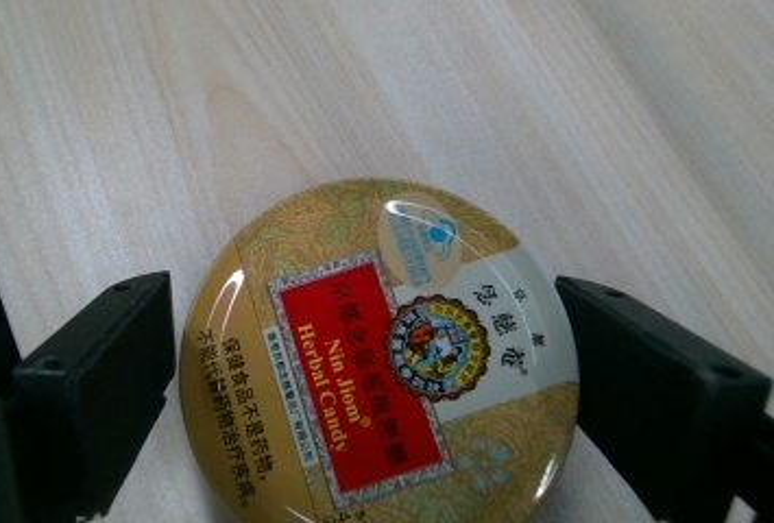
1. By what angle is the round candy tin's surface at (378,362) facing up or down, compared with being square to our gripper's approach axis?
29 degrees up
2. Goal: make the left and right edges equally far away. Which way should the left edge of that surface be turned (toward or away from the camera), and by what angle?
turn it 5 degrees away from the camera
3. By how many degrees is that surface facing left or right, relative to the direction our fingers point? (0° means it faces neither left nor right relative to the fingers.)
4 degrees left
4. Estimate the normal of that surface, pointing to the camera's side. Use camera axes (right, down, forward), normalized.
(0.10, -0.19, -0.98)
